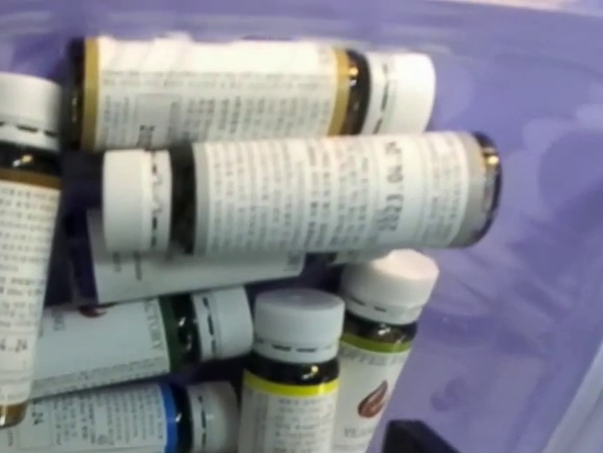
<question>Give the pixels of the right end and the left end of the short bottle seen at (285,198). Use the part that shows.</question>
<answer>(500,188) and (102,207)</answer>
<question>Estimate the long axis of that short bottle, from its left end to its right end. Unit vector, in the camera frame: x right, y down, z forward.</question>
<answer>(0.97, -0.02, 0.26)</answer>
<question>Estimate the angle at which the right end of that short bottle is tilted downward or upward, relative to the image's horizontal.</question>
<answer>3 deg upward</answer>
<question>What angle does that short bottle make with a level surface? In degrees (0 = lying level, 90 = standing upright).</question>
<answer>3 deg</answer>
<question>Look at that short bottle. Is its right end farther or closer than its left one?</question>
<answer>Farther</answer>
